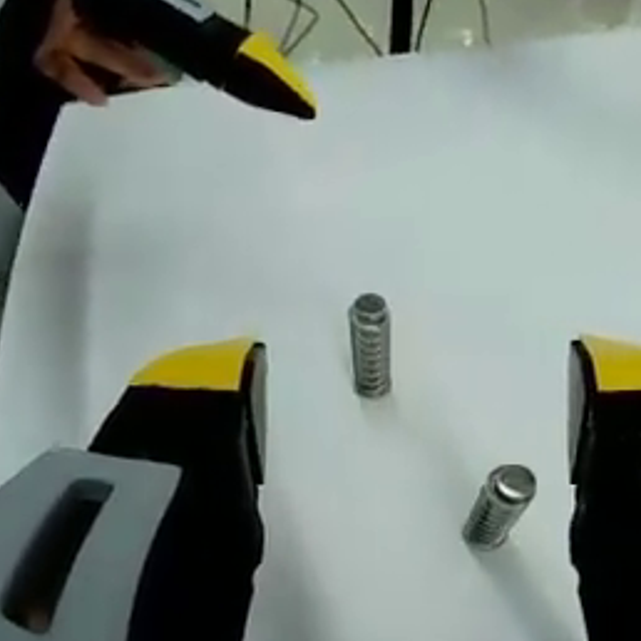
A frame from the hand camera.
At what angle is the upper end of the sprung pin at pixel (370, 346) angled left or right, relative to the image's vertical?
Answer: 3 deg left.
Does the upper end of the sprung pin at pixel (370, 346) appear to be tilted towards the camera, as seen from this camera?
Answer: Yep.
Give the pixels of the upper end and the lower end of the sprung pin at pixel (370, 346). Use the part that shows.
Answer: (368, 294) and (373, 398)
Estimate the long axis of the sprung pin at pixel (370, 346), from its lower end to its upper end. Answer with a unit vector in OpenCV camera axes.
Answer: [-0.08, -0.65, -0.76]
